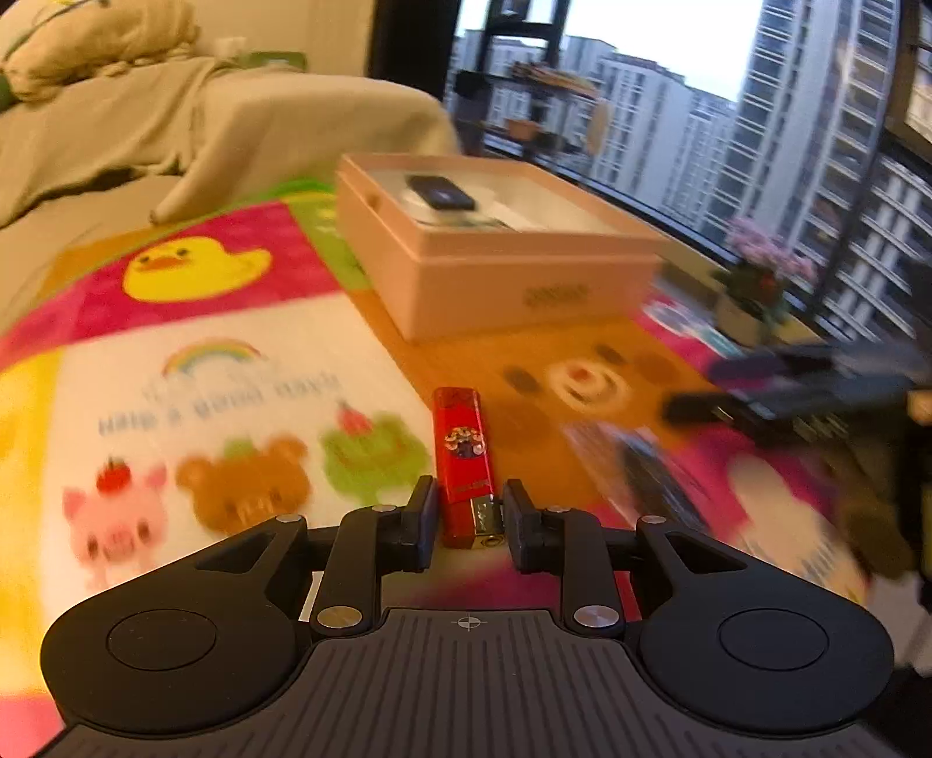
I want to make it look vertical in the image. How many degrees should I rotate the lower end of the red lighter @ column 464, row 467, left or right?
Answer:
turn it 7 degrees left
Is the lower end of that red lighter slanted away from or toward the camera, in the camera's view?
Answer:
toward
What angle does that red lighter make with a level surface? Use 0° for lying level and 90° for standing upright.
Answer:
7 degrees
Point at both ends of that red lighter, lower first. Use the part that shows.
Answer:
column 475, row 548 and column 454, row 386
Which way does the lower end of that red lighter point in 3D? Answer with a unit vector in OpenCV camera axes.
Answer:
x=0.09, y=0.53, z=-0.84
